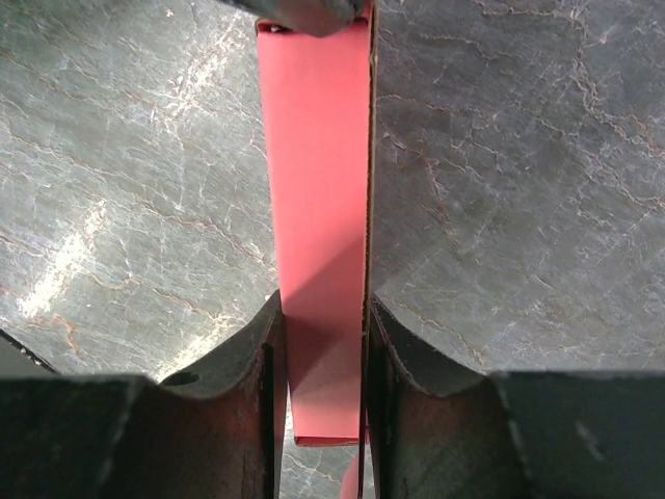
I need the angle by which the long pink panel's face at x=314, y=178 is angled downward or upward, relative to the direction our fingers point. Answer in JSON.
{"direction": "up", "degrees": 22}
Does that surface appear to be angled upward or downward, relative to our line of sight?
Down
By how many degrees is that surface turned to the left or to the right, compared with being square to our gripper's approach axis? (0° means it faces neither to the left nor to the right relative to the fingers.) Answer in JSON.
{"direction": "left", "degrees": 6}
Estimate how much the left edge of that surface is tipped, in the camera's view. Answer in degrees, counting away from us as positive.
7
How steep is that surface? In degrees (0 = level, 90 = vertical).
5°
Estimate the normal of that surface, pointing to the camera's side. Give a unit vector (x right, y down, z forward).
[-0.08, 0.47, -0.88]
